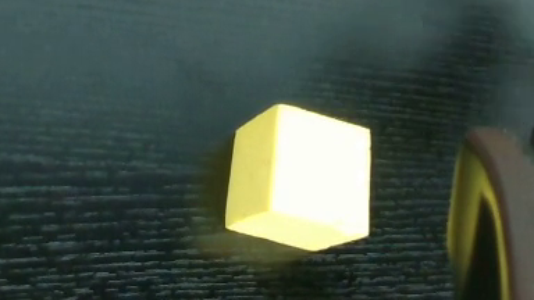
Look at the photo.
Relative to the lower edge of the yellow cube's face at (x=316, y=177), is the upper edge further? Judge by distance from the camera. yep
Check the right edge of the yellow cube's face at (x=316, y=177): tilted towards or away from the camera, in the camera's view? away from the camera
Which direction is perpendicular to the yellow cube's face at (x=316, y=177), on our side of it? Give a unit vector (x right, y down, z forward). [0.45, -0.26, -0.86]
